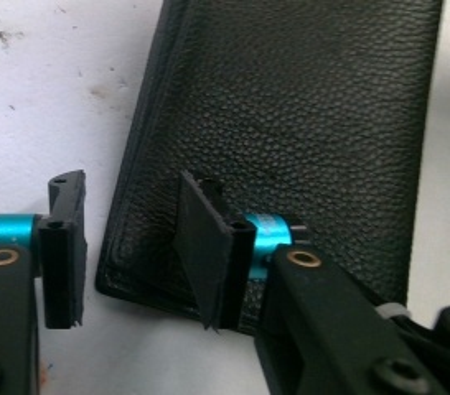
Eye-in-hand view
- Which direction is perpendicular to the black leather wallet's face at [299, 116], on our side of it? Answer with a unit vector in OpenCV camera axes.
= x=0.33, y=-0.19, z=-0.92
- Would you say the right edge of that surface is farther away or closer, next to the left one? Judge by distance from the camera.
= farther away
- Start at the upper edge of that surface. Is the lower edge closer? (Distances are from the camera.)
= yes
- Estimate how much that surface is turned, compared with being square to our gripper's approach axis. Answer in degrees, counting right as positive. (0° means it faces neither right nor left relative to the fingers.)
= 1
